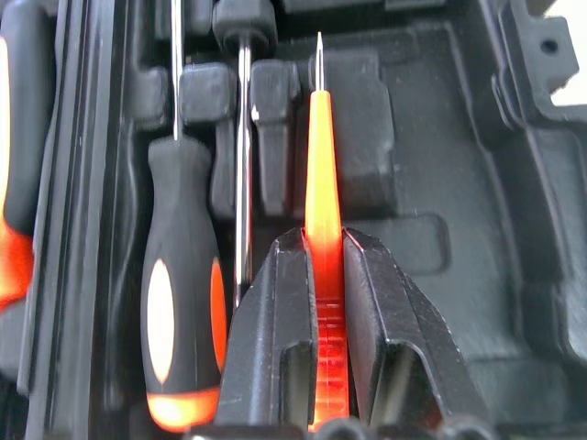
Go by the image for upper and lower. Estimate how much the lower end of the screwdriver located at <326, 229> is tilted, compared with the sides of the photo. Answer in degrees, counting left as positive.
-3
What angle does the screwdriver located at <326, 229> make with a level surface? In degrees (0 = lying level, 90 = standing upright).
0 degrees
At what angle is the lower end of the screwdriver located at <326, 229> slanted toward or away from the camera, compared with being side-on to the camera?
15 degrees toward the camera
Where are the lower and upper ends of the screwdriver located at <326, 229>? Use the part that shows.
<336, 430> and <315, 33>
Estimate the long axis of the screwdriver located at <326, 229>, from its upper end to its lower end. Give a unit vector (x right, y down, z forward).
(0.03, 0.97, -0.23)
